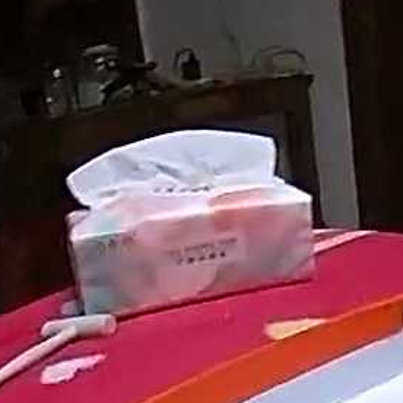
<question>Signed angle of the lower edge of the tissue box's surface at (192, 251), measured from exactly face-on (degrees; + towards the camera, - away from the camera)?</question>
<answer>-14</answer>
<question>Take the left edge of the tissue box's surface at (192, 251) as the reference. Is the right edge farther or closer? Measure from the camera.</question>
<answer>Farther.</answer>
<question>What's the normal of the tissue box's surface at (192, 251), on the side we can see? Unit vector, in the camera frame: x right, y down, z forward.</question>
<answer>(0.16, 0.19, -0.97)</answer>
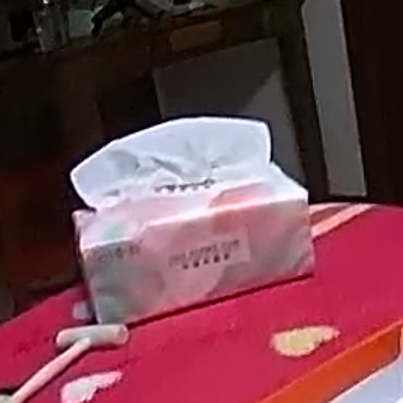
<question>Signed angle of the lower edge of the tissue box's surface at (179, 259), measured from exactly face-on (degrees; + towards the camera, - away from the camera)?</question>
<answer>-18</answer>
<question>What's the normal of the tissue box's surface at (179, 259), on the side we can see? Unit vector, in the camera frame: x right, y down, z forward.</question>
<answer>(0.19, 0.25, -0.95)</answer>
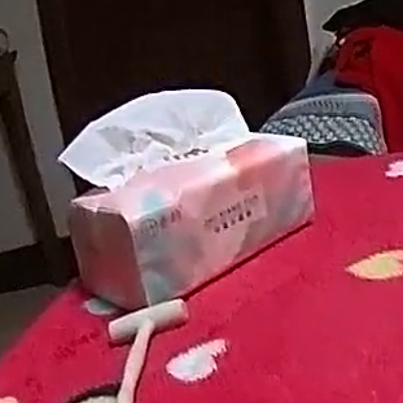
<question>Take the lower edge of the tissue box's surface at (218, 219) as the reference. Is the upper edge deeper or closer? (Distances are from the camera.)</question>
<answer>Closer.</answer>
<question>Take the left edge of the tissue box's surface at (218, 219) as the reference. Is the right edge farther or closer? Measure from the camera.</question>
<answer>Farther.</answer>
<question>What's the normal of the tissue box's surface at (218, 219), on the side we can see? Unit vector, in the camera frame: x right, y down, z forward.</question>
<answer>(0.56, 0.15, -0.81)</answer>
